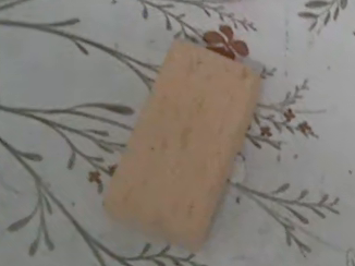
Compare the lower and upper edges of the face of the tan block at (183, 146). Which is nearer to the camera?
lower
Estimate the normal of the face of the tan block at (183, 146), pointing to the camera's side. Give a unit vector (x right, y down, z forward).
(-0.09, -0.40, -0.91)
